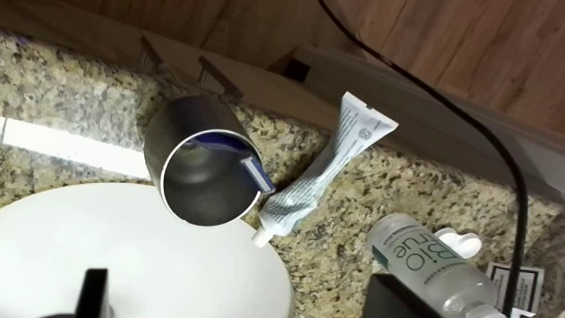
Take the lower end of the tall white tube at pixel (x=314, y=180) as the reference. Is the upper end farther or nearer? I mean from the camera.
nearer
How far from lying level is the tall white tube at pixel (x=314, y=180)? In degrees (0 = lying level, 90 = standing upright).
9°
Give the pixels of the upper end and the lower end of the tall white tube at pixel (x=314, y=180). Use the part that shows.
(x=377, y=109) and (x=256, y=244)
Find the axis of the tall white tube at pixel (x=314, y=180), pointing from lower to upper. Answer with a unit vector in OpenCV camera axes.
[0.61, -0.76, -0.25]
